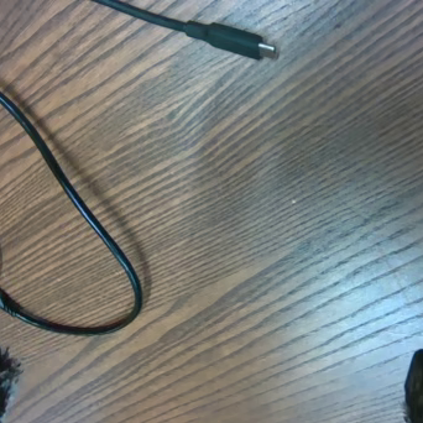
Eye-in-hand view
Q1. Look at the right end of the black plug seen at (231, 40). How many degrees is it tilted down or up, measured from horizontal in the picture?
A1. 17 degrees down

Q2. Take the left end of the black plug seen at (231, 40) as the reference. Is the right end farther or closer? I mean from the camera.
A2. closer

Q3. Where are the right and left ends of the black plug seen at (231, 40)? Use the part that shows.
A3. (277, 54) and (185, 26)

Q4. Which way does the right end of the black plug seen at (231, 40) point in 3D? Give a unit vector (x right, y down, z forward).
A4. (0.93, 0.35, -0.15)

